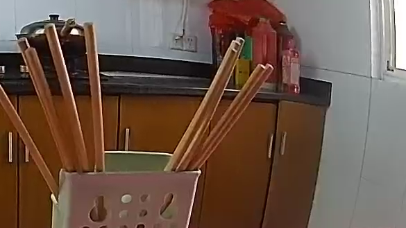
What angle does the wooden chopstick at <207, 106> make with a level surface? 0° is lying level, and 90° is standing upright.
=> 68°.
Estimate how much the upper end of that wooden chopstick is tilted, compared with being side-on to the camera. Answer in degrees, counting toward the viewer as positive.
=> 5
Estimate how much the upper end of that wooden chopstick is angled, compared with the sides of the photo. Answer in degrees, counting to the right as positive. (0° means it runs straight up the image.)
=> 26
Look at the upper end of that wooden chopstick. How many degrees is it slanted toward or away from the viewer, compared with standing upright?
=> 0°.
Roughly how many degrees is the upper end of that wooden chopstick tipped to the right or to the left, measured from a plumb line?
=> To the right by 22°.
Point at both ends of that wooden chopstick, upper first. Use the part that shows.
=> <239, 38> and <172, 174>
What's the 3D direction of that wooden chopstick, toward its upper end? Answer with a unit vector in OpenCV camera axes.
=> [0.48, -0.87, -0.11]
